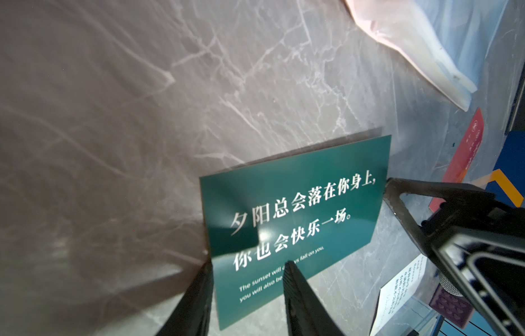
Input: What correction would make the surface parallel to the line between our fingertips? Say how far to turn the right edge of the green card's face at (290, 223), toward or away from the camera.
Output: turn it toward the camera by 29°
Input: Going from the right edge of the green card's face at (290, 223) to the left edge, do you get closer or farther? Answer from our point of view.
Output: closer
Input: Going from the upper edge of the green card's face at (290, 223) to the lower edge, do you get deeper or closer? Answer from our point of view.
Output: deeper
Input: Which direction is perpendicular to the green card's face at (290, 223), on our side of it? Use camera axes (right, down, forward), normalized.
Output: (0.54, 0.27, -0.80)
